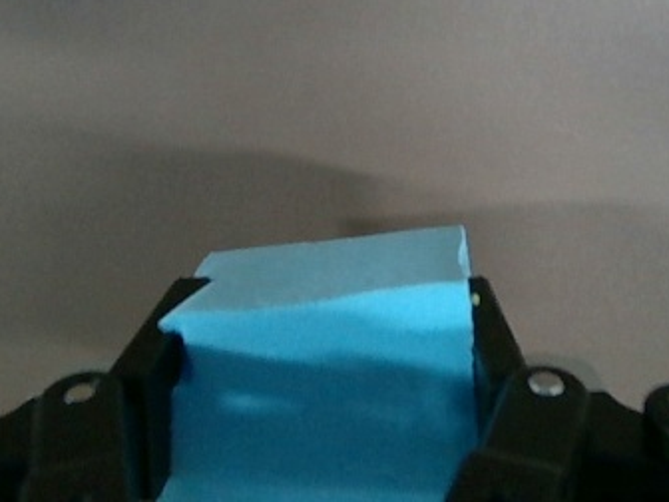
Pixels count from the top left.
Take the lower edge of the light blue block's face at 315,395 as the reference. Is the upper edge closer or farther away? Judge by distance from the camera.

Closer

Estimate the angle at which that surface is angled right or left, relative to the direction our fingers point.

5° left

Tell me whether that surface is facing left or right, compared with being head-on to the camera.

Left

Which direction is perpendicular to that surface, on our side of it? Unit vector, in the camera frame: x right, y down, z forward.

[-0.14, 0.29, -0.95]

